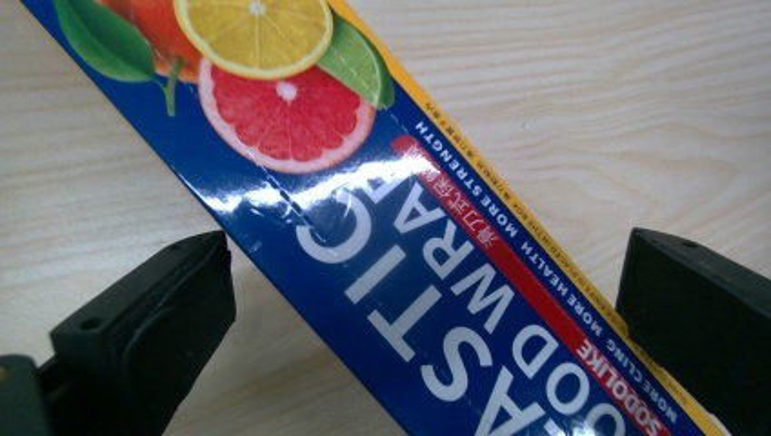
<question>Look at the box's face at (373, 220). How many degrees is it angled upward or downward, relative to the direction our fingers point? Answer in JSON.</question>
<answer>{"direction": "up", "degrees": 29}</answer>
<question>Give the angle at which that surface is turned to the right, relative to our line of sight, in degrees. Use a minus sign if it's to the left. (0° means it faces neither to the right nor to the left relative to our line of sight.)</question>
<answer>12</answer>
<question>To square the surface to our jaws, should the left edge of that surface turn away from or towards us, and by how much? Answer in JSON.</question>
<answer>{"turn": "away", "degrees": 14}</answer>
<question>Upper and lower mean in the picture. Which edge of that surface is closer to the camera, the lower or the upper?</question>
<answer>the lower edge</answer>
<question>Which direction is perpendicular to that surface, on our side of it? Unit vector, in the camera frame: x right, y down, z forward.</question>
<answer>(0.24, -0.20, -0.95)</answer>
